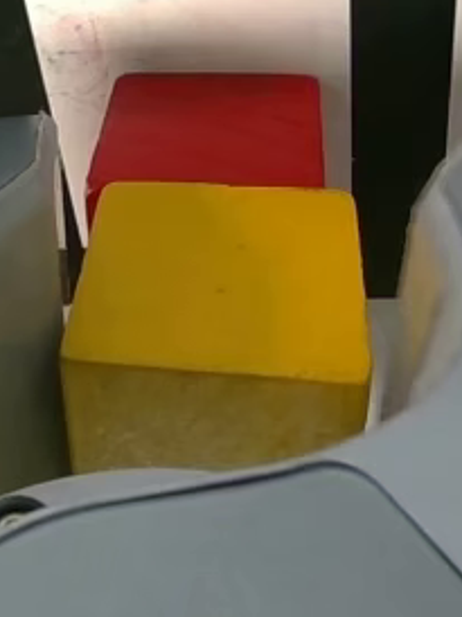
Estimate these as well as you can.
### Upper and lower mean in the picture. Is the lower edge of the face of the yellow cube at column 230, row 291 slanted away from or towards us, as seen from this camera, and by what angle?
43 degrees towards.

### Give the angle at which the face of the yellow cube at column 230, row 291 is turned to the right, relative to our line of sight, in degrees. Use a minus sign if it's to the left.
1

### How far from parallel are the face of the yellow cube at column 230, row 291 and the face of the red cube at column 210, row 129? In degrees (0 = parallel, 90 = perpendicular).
3 degrees.

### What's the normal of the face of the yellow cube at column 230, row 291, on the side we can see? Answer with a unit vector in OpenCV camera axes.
[0.01, -0.67, -0.74]

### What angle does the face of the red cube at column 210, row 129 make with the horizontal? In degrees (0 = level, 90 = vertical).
89 degrees.

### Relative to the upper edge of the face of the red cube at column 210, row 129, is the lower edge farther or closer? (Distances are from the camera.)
Closer.

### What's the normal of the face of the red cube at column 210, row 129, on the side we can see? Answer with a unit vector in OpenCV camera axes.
[0.01, -0.71, -0.71]

